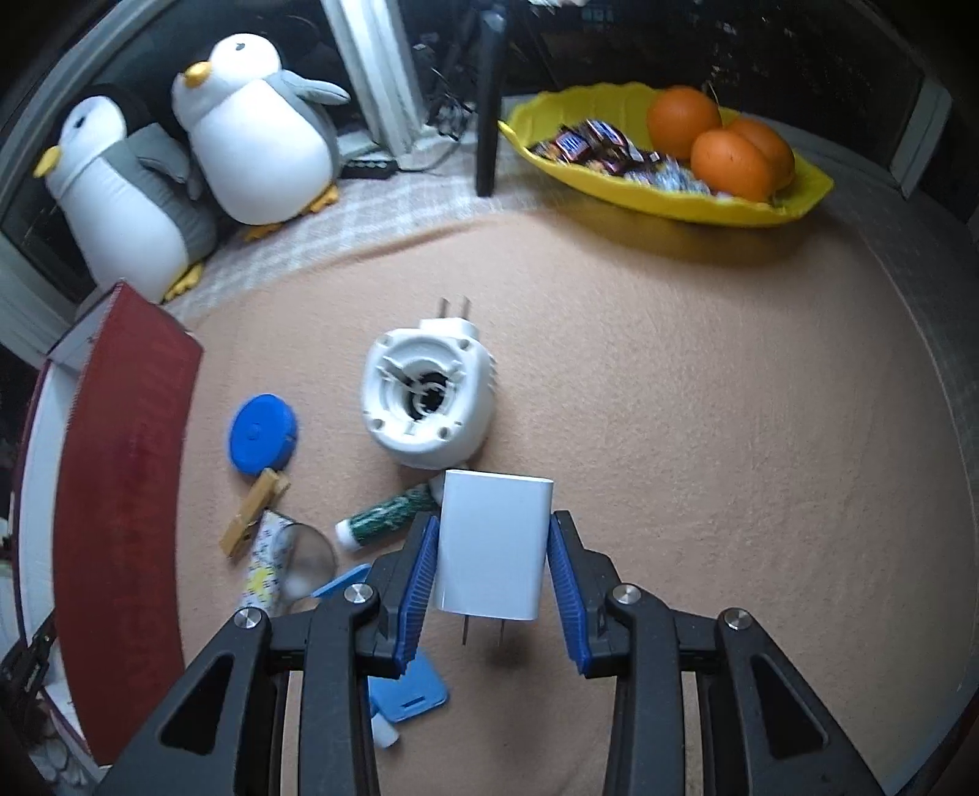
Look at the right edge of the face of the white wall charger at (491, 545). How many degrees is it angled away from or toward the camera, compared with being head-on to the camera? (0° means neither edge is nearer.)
Toward the camera by 6°.
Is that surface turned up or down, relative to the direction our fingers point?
Up.
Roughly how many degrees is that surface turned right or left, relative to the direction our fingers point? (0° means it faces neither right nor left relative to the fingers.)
Left by 7°.
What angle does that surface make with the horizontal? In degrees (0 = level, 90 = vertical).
7°.
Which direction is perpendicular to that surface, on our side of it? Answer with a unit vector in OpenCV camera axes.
[-0.10, -0.29, -0.95]
